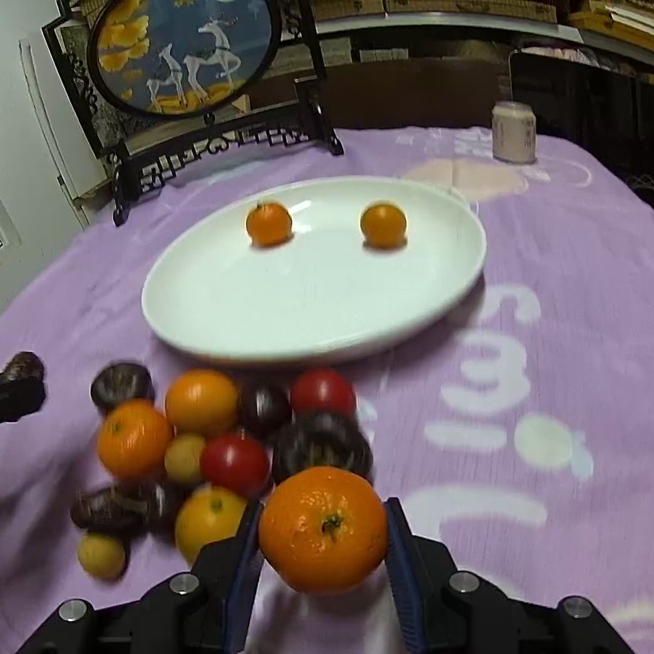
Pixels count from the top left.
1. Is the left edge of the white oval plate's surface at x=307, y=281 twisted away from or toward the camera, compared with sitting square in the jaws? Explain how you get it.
Normal (right, down, forward): x=-0.17, y=-0.75, z=-0.64
Line between the fingertips: x=1.00, y=0.00, z=0.00
Result: away
